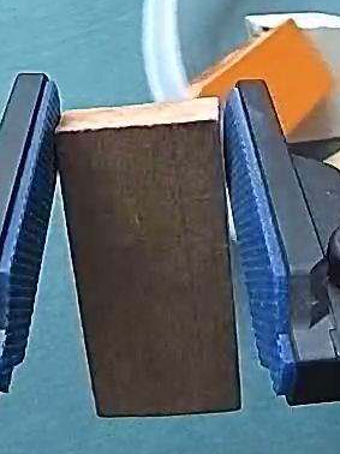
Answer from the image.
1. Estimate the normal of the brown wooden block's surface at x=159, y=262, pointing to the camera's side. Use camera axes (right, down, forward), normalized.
(-0.05, 0.30, -0.95)
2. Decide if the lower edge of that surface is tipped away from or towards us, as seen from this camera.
Away.
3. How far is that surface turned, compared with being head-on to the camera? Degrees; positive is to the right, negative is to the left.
-4
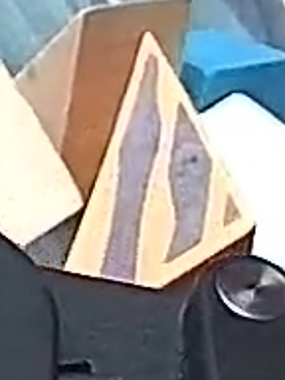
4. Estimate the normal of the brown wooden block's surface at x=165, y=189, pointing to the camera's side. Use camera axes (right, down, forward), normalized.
(-0.01, -0.37, -0.93)
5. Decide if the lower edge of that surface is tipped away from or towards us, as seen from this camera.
Towards.
